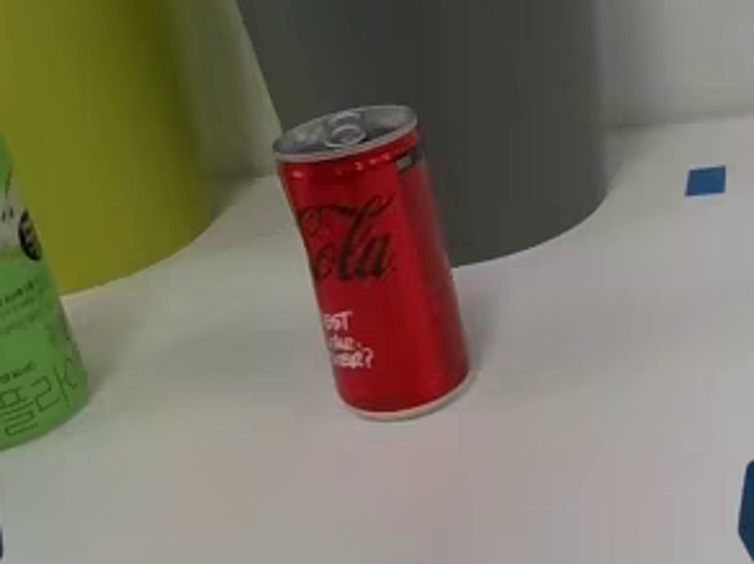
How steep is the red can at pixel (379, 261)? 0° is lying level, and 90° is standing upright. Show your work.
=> Ends: lower (417, 414); upper (342, 111)
Axis, upper to lower (right, down, forward): x=0.22, y=0.88, z=0.41
Up: x=-0.22, y=-0.89, z=-0.40
Result: 89 deg
